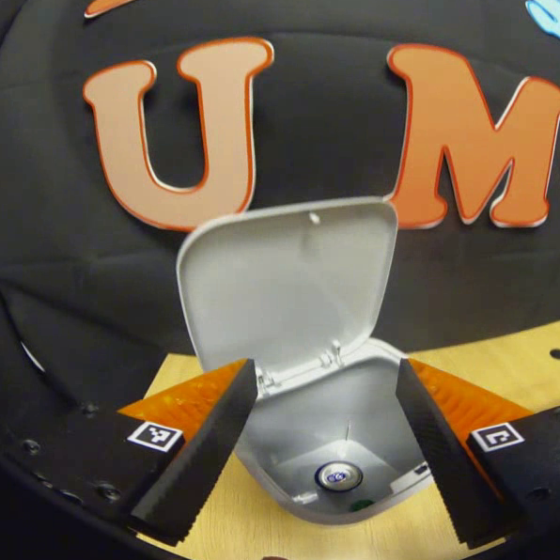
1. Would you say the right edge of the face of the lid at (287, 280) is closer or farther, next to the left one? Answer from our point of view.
Farther.
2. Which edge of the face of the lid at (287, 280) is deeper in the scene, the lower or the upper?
The lower edge.
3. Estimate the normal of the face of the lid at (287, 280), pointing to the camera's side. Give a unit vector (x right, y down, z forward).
(0.48, 0.49, -0.73)
